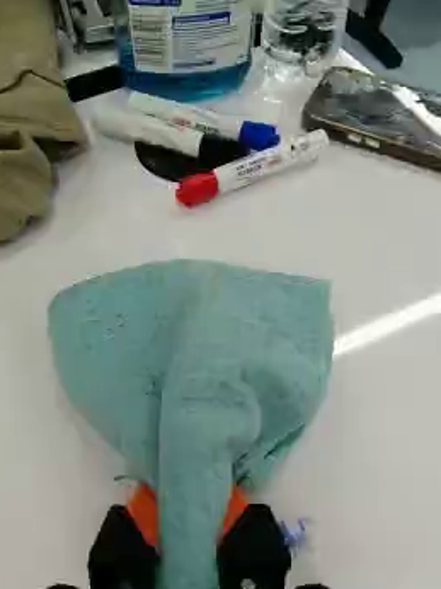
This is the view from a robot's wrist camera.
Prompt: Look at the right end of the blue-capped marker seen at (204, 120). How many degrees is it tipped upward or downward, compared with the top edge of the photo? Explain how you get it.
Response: Ends: right (278, 140); left (128, 100)
Result: Down by 15°.

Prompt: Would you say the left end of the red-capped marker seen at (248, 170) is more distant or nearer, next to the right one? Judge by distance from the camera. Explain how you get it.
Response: Ends: left (176, 197); right (328, 140)
Axis, right to left (right, down, forward): [-0.88, 0.35, -0.33]
Result: Nearer.

